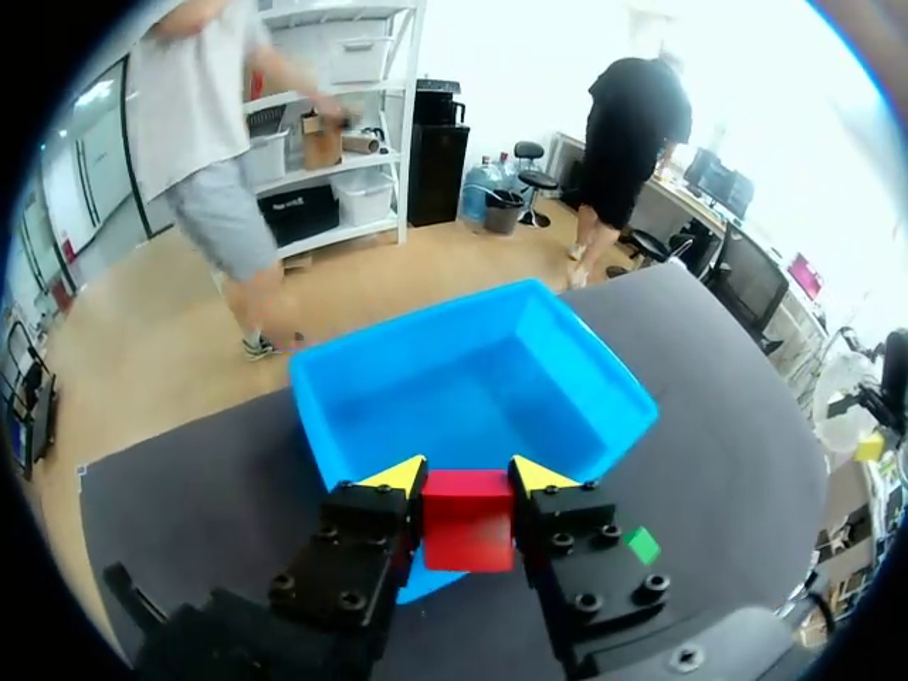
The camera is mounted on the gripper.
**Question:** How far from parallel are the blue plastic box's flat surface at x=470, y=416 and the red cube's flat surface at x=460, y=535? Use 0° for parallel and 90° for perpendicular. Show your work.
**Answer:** Normal (right, down, forward): [0.13, -0.65, -0.75]
Other normal: [-0.02, -0.46, -0.89]
Result: 15°

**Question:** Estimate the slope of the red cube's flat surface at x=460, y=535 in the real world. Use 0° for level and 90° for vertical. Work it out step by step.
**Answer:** Normal (right, down, forward): [-0.02, -0.46, -0.89]
Up: [0.10, -0.65, -0.75]
Result: 15°

